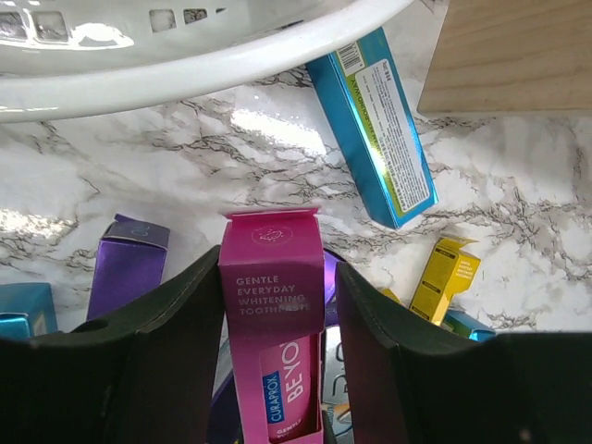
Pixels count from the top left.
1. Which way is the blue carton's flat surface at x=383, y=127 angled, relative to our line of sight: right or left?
right
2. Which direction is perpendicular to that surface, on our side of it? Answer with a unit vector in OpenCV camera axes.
[0.33, 0.25, -0.91]
